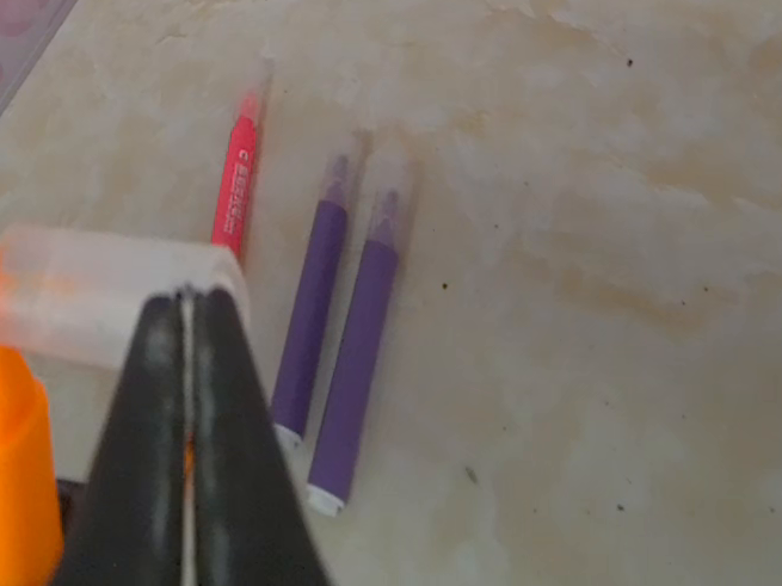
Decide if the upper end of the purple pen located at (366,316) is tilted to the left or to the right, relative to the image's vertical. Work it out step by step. Ends: upper (404,144); lower (322,514)
Result: Right.
